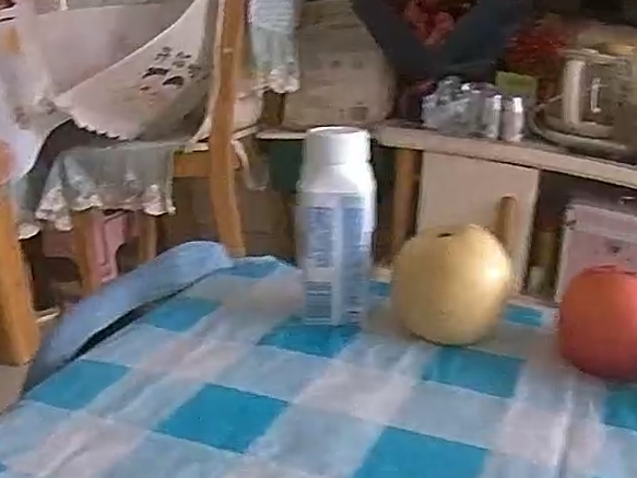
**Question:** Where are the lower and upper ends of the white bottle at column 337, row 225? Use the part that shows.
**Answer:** column 334, row 325 and column 340, row 126

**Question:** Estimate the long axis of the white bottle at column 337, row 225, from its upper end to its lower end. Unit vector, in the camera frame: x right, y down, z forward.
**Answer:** x=-0.02, y=0.97, z=0.22

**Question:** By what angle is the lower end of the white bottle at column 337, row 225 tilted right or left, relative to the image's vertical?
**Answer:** left by 2 degrees

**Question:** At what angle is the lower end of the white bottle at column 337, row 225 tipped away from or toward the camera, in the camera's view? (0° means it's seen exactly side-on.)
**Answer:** away by 12 degrees

